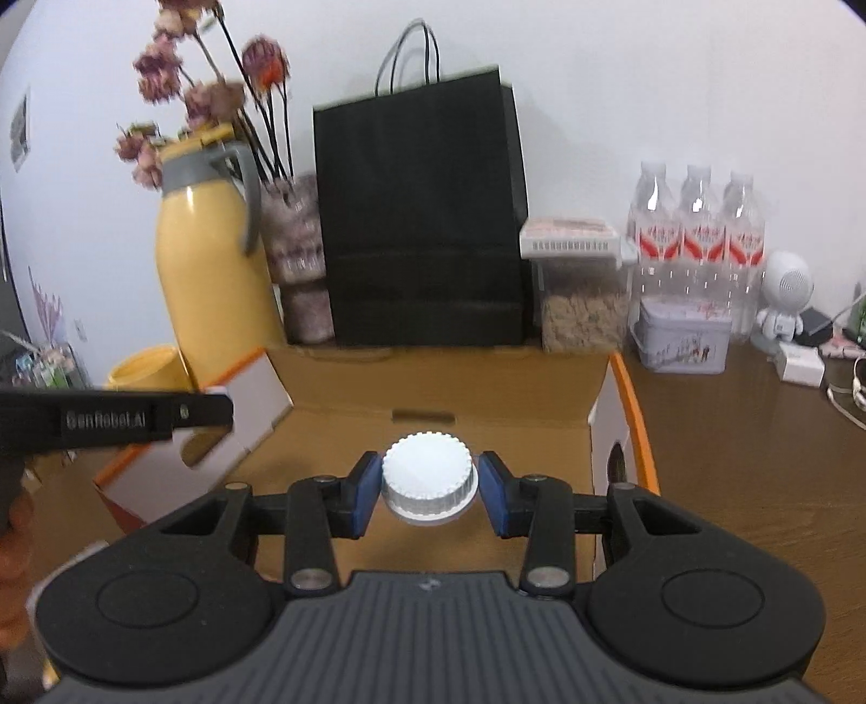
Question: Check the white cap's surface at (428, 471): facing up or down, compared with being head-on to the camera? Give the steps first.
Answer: Normal (right, down, forward): x=-0.06, y=-0.81, z=-0.58
Result: Up

